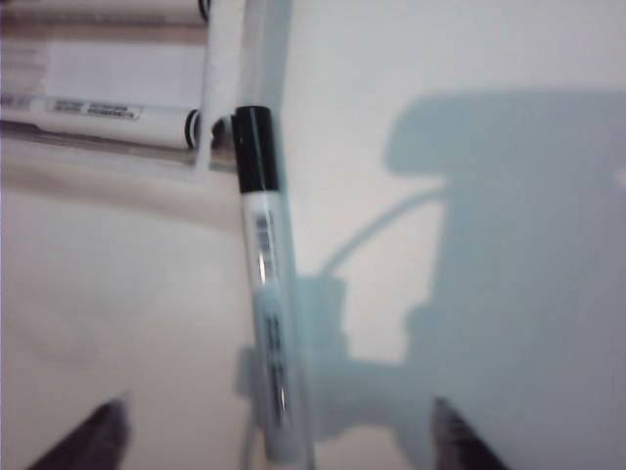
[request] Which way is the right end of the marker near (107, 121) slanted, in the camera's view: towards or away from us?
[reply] towards us
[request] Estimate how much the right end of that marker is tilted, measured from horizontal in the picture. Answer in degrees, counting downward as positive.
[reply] 8
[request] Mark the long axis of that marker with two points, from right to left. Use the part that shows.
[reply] (198, 134) and (1, 107)
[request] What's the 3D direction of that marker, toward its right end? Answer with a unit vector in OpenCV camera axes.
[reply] (0.94, 0.18, -0.28)
